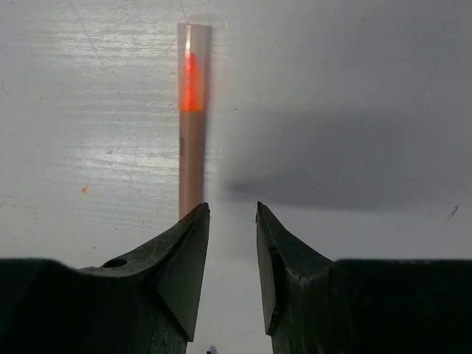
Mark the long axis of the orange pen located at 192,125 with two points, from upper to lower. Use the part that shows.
194,24 and 191,217

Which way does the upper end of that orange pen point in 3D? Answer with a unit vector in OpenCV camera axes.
[0.07, -0.91, -0.41]

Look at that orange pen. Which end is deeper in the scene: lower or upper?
Lower.

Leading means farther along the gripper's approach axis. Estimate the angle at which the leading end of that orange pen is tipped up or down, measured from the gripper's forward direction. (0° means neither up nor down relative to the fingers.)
Up by 64°.

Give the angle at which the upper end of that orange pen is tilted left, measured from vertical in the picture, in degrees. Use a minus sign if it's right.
-1

